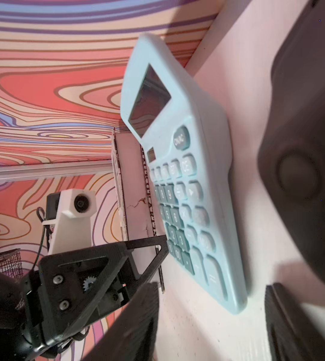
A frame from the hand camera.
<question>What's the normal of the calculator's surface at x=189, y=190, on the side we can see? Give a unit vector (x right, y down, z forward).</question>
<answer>[-0.92, 0.27, -0.29]</answer>
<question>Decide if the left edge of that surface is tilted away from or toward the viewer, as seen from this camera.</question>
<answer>Away from the viewer</answer>
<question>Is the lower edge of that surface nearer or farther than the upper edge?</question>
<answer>Farther</answer>
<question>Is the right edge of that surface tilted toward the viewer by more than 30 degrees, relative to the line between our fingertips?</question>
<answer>Yes</answer>
